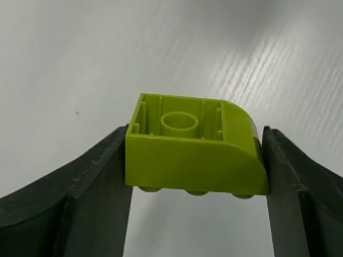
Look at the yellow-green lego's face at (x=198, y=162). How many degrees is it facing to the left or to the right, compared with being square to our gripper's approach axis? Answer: 1 degree to the right
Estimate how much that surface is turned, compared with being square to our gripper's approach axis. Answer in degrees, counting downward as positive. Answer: -26
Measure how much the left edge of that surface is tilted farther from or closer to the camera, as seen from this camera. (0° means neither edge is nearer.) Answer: 1 degree farther from the camera
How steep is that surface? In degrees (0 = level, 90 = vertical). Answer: 30 degrees
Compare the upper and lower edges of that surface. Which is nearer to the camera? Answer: the upper edge
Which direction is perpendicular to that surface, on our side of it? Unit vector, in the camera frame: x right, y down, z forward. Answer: (-0.08, 0.49, -0.87)
